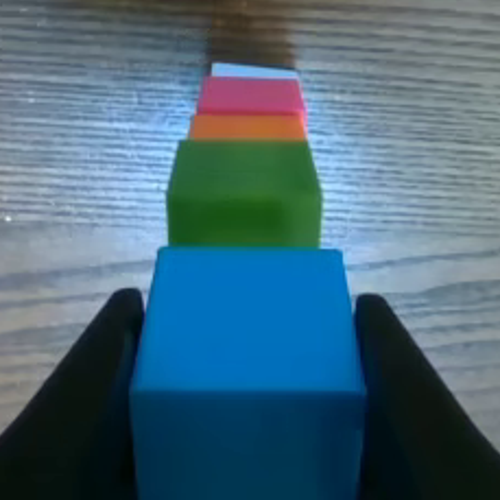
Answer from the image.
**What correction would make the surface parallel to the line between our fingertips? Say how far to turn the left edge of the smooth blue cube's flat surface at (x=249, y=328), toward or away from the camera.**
Turn it toward the camera by 1 degree.

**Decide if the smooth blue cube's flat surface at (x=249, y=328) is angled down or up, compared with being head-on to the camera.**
Up.

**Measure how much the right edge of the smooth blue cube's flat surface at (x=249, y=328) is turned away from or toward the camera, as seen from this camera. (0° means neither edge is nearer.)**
Away by 1 degree.

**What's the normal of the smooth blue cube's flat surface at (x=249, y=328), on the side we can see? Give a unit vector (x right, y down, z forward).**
[0.01, -0.78, -0.62]

